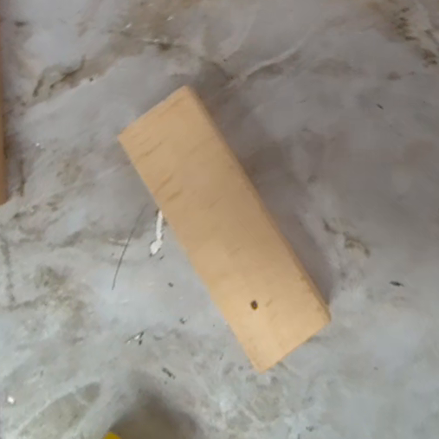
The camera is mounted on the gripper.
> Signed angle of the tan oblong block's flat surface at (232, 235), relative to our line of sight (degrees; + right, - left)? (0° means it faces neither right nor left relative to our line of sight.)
-5
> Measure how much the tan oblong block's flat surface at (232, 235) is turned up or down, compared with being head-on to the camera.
8 degrees down.
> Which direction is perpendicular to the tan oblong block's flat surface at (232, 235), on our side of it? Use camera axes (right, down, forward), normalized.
x=-0.11, y=0.11, z=-0.99
